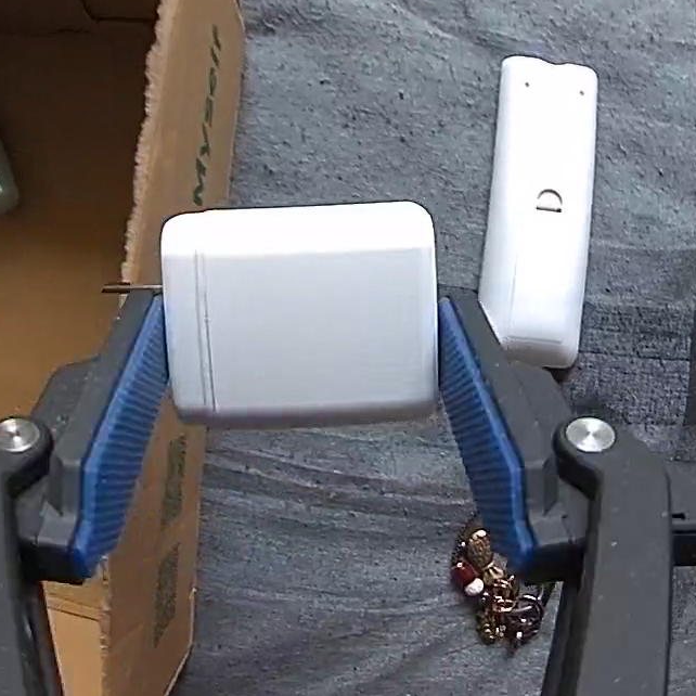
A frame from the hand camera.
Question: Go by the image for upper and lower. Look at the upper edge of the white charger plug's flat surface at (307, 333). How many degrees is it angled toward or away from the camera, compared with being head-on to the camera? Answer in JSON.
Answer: {"direction": "toward", "degrees": 8}

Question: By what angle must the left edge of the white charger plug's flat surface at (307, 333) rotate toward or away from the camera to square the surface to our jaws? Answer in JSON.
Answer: {"turn": "toward", "degrees": 1}

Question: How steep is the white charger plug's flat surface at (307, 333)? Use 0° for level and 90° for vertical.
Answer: 6 deg

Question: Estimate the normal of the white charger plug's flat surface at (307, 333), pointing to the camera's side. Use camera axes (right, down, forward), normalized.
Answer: x=0.04, y=0.16, z=-0.99

